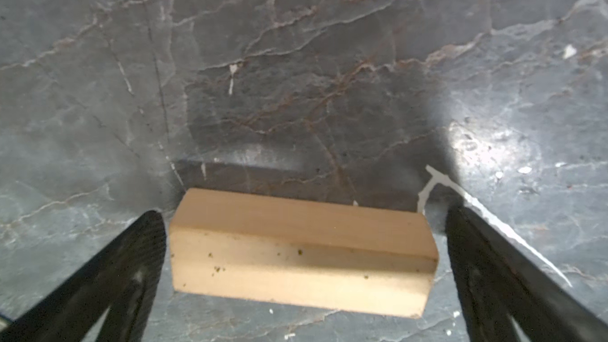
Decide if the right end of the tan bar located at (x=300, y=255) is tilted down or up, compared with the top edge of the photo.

Down.

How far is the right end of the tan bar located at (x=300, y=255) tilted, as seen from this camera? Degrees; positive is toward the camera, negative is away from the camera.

-2

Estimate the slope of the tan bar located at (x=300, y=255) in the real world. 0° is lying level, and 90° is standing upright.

1 deg.

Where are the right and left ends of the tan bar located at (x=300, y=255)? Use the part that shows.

(x=439, y=274) and (x=166, y=236)

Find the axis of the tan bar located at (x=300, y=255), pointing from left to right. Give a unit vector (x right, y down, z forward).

x=0.99, y=0.12, z=0.01

